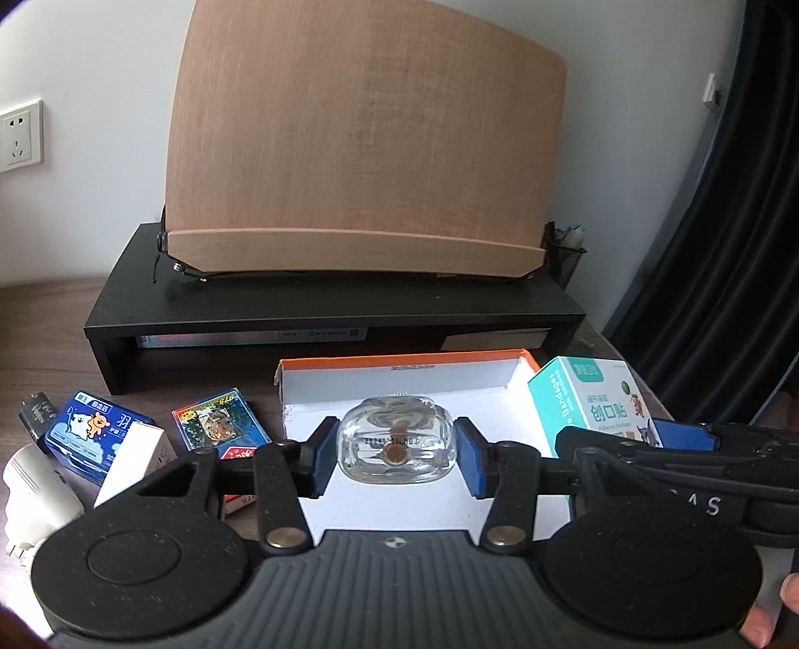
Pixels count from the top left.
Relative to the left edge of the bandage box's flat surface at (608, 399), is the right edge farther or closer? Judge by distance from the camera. farther
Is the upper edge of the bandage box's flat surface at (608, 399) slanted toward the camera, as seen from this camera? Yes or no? no
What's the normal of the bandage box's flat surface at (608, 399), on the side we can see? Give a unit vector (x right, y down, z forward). (0.34, -0.60, -0.72)
